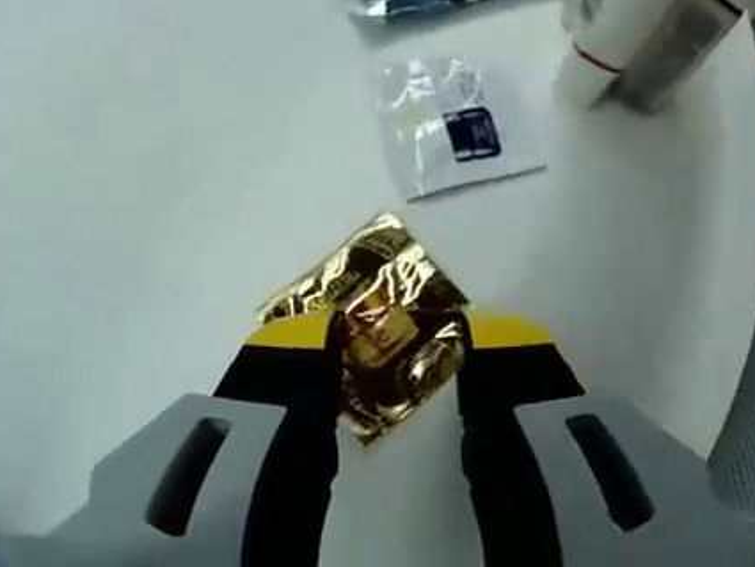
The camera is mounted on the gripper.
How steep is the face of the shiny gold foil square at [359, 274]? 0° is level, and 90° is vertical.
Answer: 0 degrees
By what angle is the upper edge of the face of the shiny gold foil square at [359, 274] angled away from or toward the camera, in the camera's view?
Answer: away by 6 degrees
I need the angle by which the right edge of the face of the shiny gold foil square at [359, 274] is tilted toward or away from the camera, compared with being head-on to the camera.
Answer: toward by 4 degrees
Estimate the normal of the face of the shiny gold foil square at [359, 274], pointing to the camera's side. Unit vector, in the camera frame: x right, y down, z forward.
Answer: [-0.02, -0.08, -1.00]
